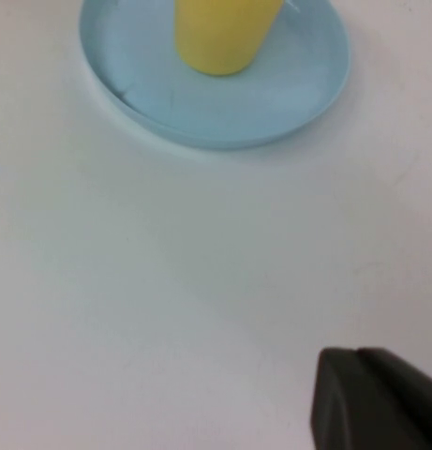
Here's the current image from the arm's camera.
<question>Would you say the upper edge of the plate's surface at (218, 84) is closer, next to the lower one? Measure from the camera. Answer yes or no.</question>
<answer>no</answer>
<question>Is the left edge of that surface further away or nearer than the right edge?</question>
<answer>nearer</answer>
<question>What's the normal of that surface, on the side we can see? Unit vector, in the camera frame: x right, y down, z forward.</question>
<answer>(0.18, -0.44, -0.88)</answer>
